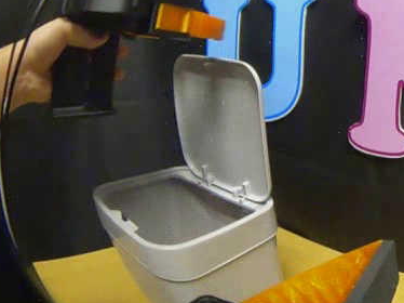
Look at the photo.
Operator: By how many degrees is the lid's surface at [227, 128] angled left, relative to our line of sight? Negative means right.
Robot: 52
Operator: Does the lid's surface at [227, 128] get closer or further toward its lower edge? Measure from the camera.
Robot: further
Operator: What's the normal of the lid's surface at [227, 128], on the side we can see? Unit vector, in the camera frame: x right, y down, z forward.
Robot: (-0.80, 0.31, -0.51)
